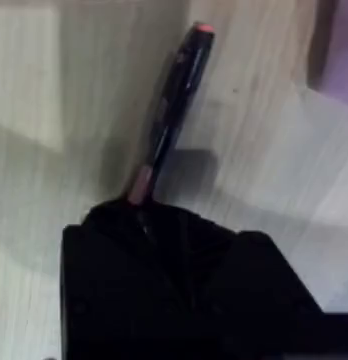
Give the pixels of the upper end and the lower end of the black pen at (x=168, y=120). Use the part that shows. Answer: (x=205, y=24) and (x=136, y=205)
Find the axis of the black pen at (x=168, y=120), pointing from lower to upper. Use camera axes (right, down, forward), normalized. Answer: x=0.35, y=-0.89, z=-0.31
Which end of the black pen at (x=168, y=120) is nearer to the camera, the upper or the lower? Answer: The upper end
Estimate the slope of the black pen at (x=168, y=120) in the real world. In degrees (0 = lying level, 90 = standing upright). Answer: 2°
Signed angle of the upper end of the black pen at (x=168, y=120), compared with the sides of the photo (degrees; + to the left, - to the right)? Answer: -21
